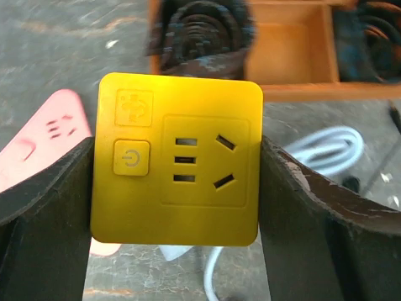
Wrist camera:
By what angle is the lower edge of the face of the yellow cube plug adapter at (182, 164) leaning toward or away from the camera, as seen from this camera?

5° away

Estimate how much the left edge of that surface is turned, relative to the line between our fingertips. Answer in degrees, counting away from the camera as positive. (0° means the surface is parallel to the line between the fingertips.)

-3

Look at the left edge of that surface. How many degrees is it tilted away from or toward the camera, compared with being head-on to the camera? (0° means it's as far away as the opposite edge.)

3° toward

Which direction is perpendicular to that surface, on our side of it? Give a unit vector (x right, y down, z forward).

x=0.10, y=0.05, z=-0.99

